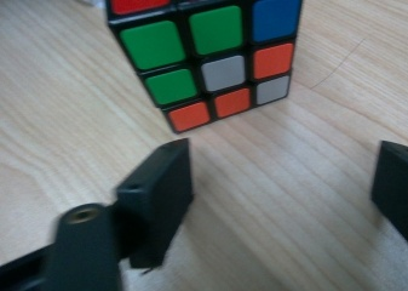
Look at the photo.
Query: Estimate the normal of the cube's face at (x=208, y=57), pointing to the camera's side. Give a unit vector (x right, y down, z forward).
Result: x=0.25, y=0.80, z=-0.55
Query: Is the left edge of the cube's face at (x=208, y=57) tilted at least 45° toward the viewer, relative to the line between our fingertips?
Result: no
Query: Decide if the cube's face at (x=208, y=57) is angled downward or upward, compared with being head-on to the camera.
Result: down
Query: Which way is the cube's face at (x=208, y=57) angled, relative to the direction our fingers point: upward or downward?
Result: down
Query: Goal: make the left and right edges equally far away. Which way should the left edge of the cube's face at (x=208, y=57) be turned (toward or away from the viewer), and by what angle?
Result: turn it away from the viewer by 18°
